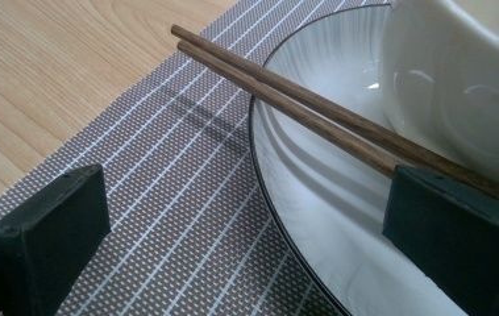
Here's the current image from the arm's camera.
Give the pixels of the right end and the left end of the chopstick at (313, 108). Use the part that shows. (494, 202) and (169, 35)
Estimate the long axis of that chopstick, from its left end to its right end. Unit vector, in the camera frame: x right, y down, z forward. (0.82, 0.52, -0.25)
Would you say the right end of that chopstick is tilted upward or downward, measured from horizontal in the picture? Downward
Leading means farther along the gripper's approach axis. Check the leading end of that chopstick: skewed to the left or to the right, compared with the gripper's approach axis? To the left
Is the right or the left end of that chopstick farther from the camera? The left end
